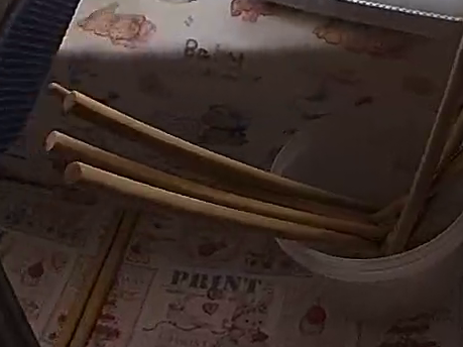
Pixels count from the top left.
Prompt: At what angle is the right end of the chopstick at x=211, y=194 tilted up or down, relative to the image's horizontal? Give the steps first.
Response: Ends: right x=382, y=230; left x=47, y=136
Result: 16° down

